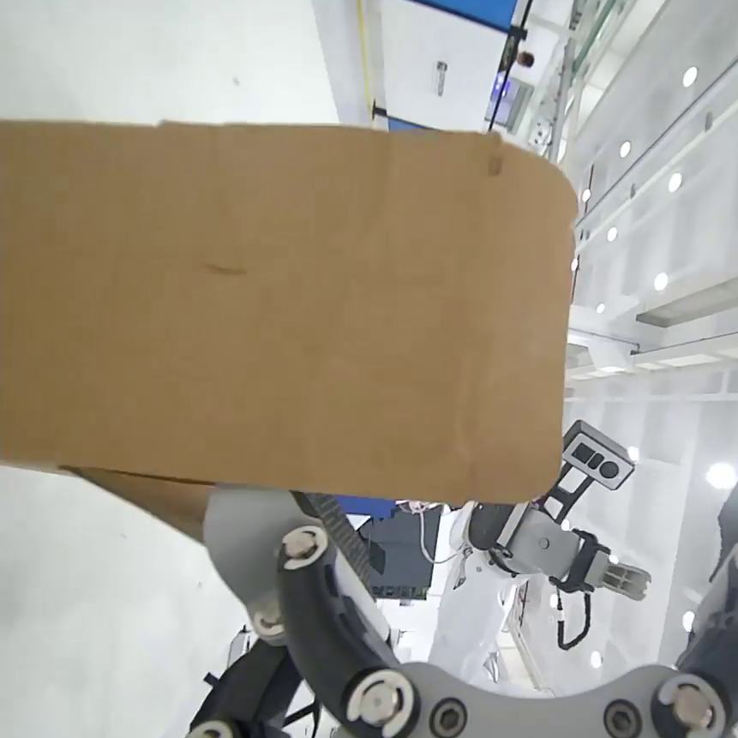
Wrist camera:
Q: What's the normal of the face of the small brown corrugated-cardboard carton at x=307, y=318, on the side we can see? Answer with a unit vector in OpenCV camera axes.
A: x=-0.30, y=-0.24, z=-0.92
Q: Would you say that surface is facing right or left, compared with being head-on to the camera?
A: left
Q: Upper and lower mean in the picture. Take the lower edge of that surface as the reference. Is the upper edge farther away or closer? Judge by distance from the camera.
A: farther away
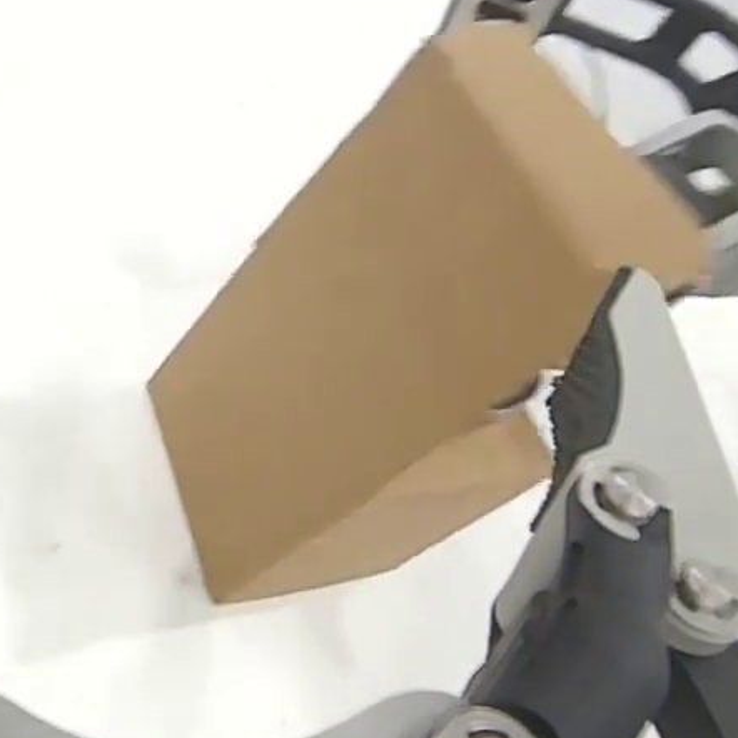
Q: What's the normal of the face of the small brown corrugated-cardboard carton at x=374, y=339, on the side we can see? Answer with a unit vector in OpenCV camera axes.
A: x=-0.69, y=0.11, z=-0.71
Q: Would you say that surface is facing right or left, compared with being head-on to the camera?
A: left
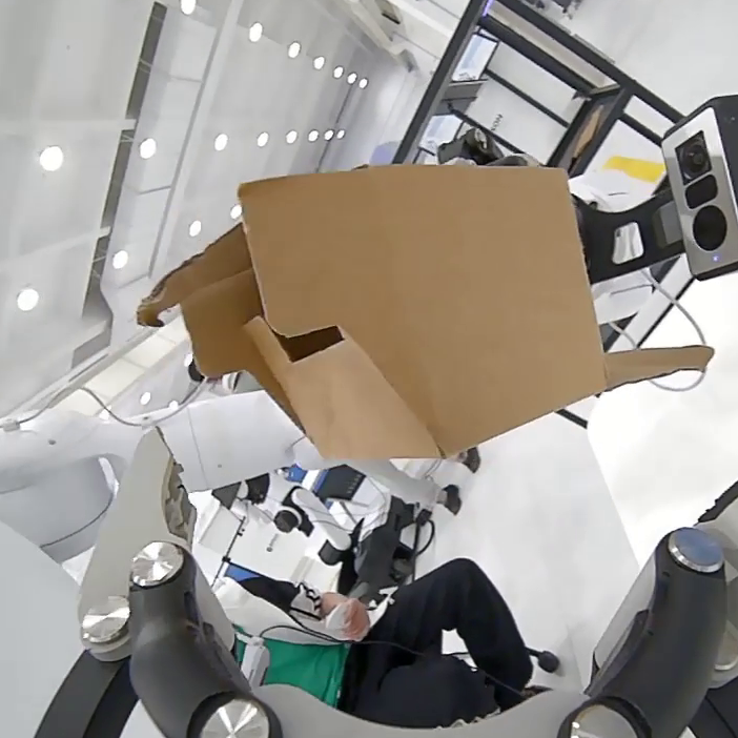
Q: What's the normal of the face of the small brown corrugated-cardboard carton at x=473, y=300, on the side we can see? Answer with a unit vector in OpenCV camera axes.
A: x=0.45, y=-0.09, z=-0.89
